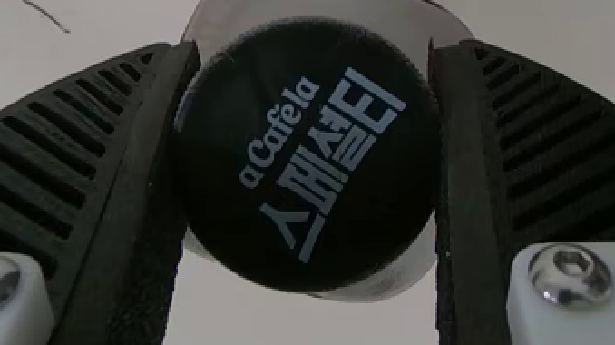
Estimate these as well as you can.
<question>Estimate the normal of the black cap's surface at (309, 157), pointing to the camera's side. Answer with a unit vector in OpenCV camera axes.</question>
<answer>x=-0.11, y=0.28, z=-0.95</answer>
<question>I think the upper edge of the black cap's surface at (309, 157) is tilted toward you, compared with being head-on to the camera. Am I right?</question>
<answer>yes</answer>
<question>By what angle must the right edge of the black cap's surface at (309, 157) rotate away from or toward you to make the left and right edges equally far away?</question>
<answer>turn it 6° away from me</answer>
